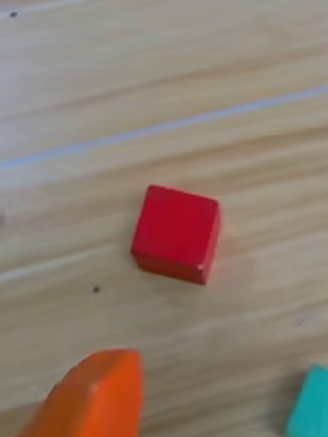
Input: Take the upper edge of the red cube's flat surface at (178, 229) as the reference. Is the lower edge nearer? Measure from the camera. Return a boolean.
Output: true
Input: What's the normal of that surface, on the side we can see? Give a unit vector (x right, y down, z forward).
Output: [-0.10, -0.34, -0.93]
